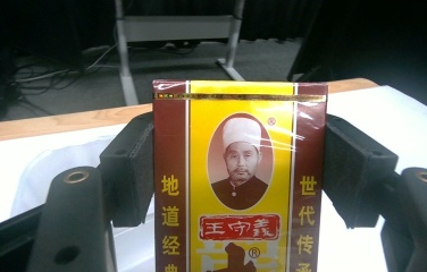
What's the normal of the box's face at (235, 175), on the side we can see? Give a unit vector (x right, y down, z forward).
(-0.01, 0.08, -1.00)
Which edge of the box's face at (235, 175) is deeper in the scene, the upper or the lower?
Lower
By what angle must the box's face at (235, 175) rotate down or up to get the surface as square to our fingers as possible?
Turn it 13 degrees down
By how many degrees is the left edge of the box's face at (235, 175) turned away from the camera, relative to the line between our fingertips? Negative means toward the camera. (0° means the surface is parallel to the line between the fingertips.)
-1
